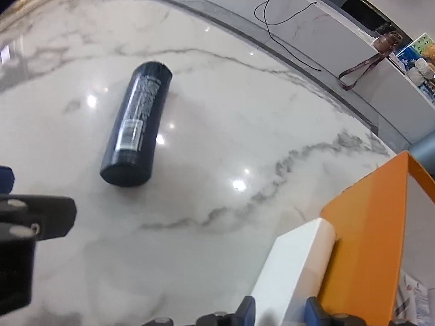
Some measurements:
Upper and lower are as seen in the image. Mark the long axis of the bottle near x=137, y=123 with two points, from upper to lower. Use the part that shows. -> x=159, y=62 and x=122, y=186
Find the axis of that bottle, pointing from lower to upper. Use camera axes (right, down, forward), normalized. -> (0.02, -0.82, 0.58)
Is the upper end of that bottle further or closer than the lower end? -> further
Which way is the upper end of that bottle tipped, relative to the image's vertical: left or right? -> right
